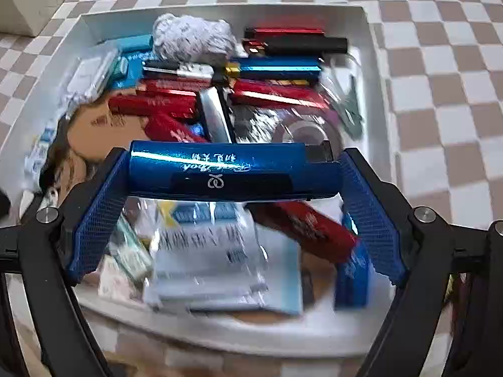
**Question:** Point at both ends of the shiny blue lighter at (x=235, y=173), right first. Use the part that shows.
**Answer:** (x=341, y=171) and (x=128, y=168)

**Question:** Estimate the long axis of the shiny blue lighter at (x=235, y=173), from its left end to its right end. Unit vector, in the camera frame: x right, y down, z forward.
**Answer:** x=0.99, y=0.00, z=0.11

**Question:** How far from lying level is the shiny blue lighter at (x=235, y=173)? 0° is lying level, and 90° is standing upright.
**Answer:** 13°.

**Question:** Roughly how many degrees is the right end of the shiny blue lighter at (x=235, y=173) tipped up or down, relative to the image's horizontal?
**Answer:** 1° down.

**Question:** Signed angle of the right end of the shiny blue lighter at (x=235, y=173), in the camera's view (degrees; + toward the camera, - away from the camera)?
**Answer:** -4

